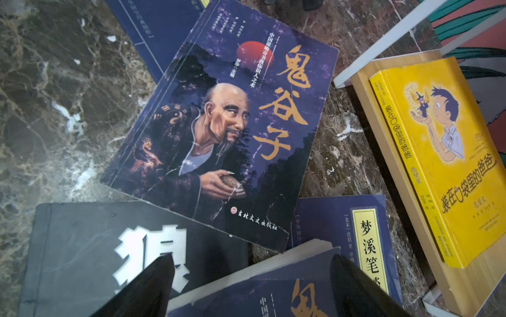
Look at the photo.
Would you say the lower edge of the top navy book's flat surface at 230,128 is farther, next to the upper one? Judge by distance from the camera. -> no
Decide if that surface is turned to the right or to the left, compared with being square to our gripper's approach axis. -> right
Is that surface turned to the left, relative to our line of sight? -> no
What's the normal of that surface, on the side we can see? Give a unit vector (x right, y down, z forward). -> x=0.28, y=-0.27, z=-0.92
